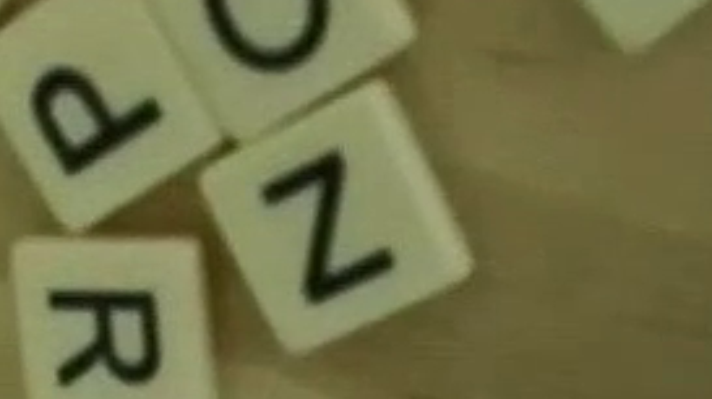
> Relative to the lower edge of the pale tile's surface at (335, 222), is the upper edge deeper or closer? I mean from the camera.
Closer.
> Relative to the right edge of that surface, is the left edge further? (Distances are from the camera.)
Yes.
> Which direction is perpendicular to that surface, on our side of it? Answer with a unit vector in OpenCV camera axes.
[-0.28, 0.22, -0.93]
